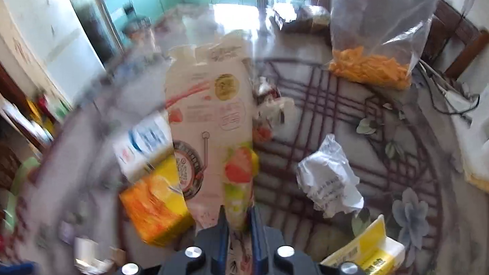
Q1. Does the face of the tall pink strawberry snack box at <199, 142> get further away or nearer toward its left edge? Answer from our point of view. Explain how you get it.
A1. Normal (right, down, forward): x=-0.51, y=0.18, z=-0.84
Result: further away

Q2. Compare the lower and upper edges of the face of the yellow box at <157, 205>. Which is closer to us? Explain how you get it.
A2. Normal (right, down, forward): x=-0.03, y=-0.56, z=-0.83
Result: lower

